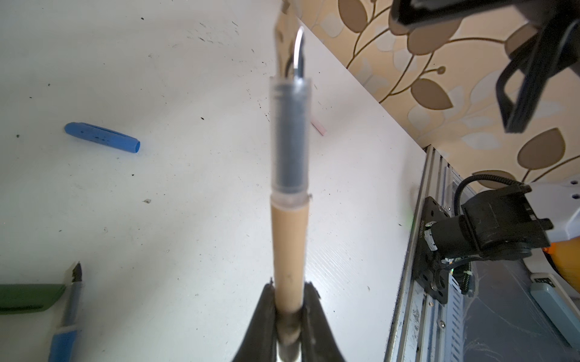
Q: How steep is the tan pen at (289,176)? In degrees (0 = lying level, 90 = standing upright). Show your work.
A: Ends: lower (289,346); upper (288,2)
Axis, upper to lower (right, down, forward): x=0.00, y=0.92, z=0.38
Up: x=0.44, y=-0.44, z=-0.78
Result: 45 deg.
